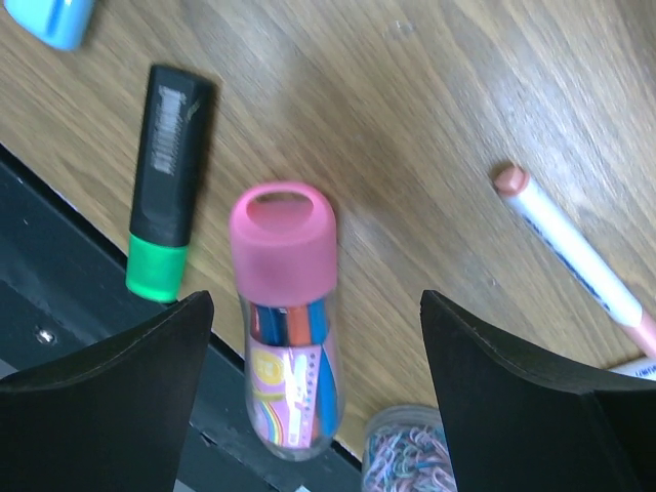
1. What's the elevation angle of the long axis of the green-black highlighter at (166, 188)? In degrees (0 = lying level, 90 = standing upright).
3 degrees
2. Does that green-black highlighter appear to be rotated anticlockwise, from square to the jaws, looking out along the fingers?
no
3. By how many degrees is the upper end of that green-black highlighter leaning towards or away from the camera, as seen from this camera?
towards by 26 degrees
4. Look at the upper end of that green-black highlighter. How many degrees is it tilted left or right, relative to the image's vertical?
right by 8 degrees
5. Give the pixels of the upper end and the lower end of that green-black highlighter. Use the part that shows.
(183, 70) and (151, 301)
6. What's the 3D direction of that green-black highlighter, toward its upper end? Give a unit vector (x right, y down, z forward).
(0.30, -0.84, -0.45)
